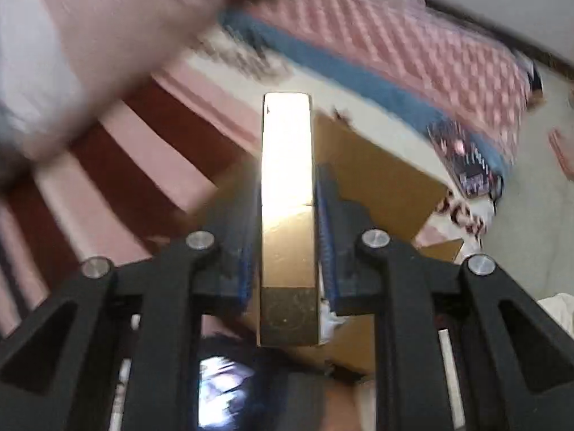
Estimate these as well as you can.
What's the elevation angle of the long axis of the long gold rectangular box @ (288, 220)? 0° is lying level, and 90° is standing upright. 14 degrees
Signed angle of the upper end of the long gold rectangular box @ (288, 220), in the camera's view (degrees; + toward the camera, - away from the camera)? -16
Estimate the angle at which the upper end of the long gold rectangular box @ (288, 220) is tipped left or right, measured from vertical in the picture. 0 degrees
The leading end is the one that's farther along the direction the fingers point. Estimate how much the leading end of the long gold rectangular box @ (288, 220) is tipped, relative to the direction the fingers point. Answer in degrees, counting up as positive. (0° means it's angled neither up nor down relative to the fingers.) 38
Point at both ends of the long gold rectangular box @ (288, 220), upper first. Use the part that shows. (288, 92) and (288, 346)
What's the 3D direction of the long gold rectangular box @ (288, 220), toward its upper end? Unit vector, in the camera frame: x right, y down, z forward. [0.00, -0.97, 0.25]
